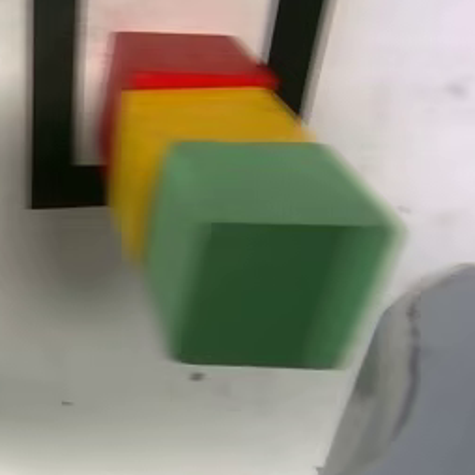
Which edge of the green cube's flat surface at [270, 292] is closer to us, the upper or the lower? Upper.
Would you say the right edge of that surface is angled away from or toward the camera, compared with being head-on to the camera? Away.
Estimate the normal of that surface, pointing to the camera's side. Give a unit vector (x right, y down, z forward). x=0.20, y=0.53, z=-0.83
